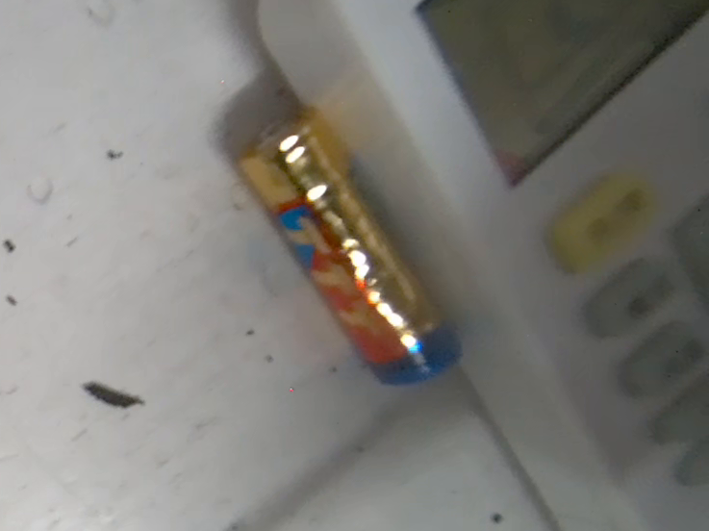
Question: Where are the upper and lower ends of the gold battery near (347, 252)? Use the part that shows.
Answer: (271, 133) and (428, 379)

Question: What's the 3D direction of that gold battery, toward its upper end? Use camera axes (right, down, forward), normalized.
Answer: x=-0.46, y=-0.80, z=-0.39

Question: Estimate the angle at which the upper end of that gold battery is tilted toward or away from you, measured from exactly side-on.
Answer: 23 deg toward

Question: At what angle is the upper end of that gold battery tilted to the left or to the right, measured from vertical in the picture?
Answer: 33 deg left

